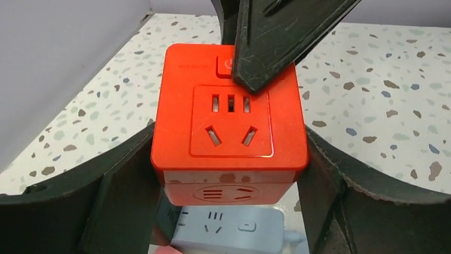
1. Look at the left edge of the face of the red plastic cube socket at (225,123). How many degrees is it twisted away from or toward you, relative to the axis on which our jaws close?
toward by 3°
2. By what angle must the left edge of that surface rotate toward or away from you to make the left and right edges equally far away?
0°
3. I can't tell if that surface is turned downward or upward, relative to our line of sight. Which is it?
up
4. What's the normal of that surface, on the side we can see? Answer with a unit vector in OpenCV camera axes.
(0.01, -0.38, -0.93)
